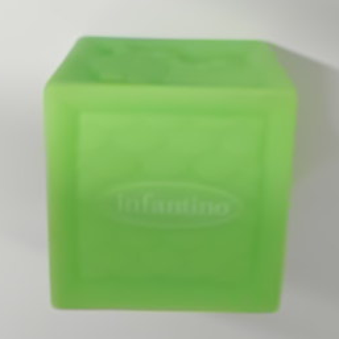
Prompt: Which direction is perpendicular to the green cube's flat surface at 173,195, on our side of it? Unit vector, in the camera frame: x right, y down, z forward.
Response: x=-0.01, y=0.32, z=-0.95

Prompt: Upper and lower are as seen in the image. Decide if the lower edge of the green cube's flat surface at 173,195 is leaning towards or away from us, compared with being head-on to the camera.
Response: away

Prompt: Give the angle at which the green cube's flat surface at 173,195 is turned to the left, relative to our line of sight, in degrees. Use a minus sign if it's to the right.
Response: 0

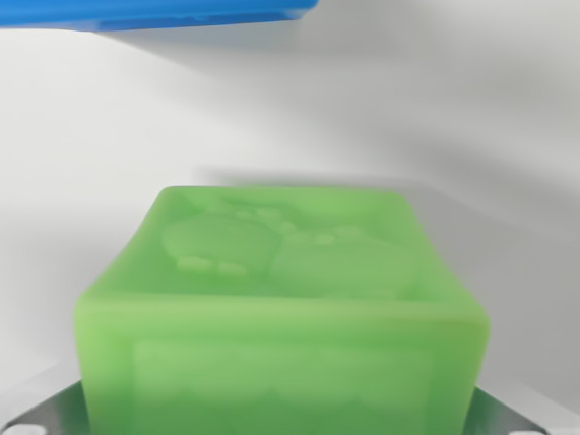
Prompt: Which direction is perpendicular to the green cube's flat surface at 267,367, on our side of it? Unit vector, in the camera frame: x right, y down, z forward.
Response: x=0.00, y=0.48, z=-0.88

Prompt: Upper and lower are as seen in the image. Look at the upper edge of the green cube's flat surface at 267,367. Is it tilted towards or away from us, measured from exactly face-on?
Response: towards

